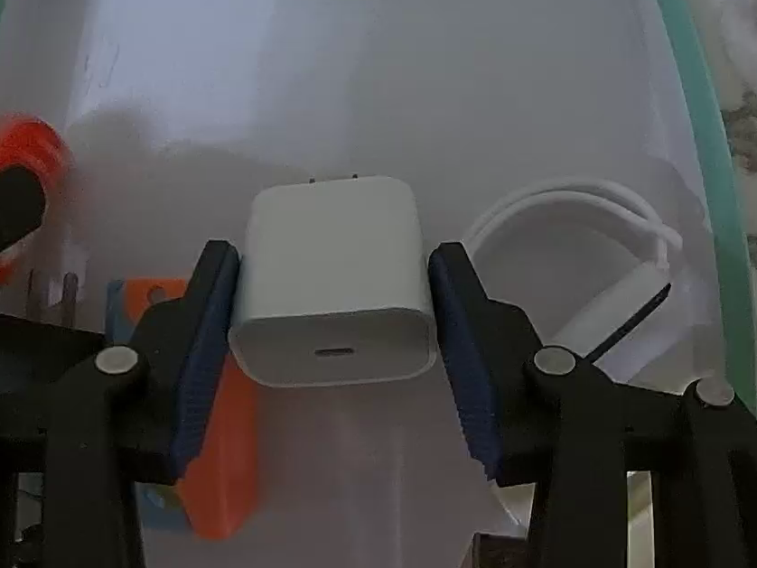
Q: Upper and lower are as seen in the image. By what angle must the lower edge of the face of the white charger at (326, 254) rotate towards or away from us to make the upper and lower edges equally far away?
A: turn it away from us by 33 degrees
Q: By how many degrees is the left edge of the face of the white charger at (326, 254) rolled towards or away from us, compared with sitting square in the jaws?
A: away from us by 6 degrees
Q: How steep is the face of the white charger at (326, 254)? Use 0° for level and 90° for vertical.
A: 25 degrees
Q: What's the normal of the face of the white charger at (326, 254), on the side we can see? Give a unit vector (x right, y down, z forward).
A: x=-0.03, y=-0.50, z=-0.87
